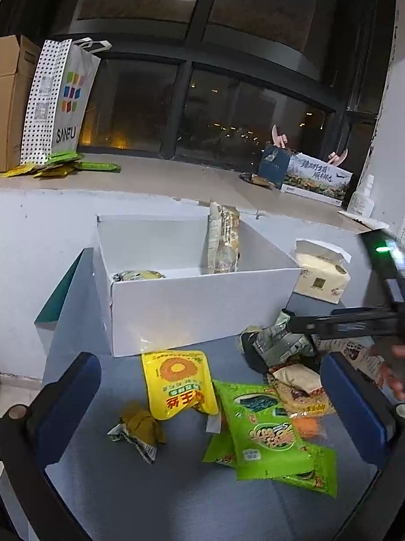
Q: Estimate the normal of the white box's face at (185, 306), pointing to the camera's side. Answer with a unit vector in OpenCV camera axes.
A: (0.41, 0.54, -0.73)
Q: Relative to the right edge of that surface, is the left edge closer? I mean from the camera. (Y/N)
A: Y
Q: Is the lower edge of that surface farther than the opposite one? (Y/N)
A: Y
